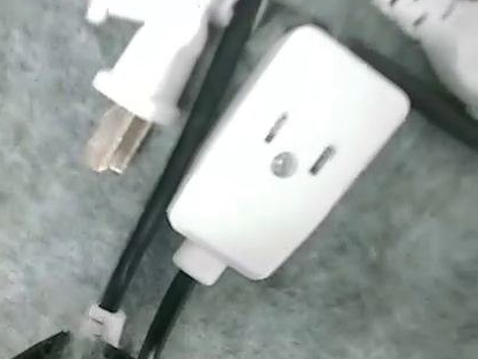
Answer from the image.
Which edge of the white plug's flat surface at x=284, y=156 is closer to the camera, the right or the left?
The left edge

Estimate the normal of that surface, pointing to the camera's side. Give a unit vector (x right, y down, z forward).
[0.17, 0.11, -0.98]

